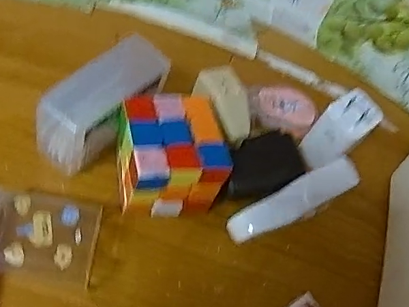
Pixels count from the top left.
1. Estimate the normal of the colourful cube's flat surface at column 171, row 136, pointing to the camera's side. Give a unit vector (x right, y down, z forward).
(0.28, -0.55, -0.79)
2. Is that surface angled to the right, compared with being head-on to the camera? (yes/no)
yes
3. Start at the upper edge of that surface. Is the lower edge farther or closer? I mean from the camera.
closer
